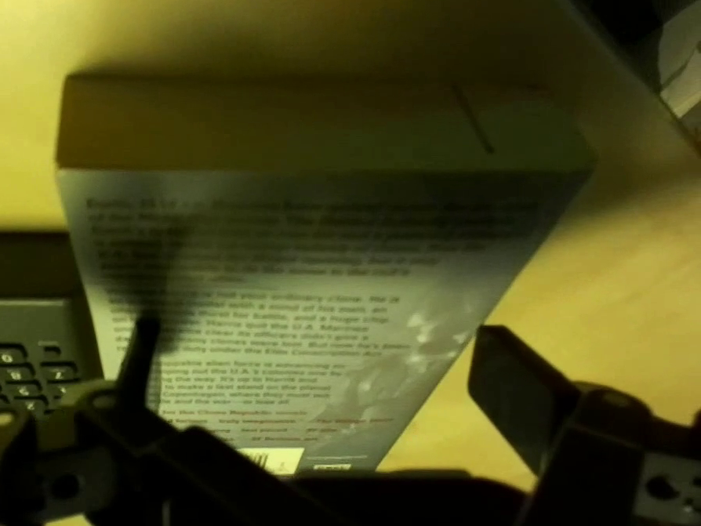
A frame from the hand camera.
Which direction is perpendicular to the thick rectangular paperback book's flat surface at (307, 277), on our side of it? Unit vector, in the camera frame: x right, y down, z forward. [0.15, 0.77, -0.62]
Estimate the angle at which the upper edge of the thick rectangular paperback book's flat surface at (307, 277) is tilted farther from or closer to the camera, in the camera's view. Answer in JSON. {"direction": "closer", "degrees": 52}
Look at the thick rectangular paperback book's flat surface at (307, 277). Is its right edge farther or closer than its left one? Farther
